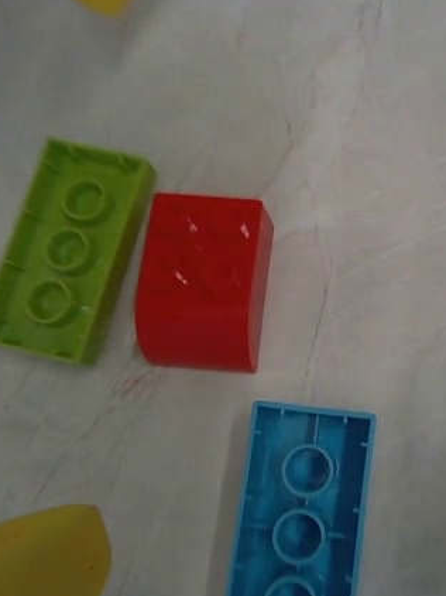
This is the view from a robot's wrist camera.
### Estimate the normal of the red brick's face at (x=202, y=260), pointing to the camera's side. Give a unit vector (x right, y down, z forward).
(-0.26, -0.22, -0.94)

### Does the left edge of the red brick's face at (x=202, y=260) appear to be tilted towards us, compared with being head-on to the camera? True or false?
False.

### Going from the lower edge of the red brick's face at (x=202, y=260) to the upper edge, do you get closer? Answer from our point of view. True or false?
False.

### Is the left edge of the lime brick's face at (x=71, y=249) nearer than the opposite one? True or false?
False.

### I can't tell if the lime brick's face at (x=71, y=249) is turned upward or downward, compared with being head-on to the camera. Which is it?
Up.

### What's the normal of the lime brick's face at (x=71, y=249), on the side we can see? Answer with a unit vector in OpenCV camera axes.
(-0.23, -0.25, -0.94)

